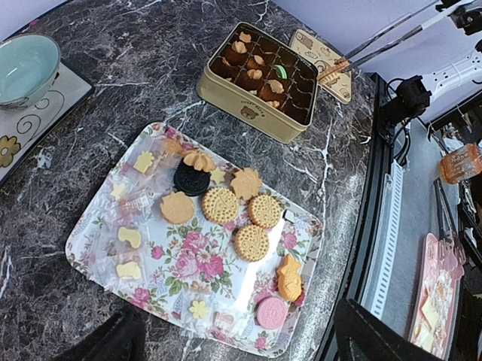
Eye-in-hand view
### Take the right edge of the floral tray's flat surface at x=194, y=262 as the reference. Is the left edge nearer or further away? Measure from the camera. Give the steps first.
Normal (right, down, forward): (0.43, -0.31, -0.85)
Result: nearer

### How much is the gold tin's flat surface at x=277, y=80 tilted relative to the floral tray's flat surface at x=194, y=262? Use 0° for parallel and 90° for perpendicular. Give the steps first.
Normal (right, down, forward): (0.38, -0.32, -0.87)
Other normal: (0.43, -0.31, -0.85)
Result: 3 degrees

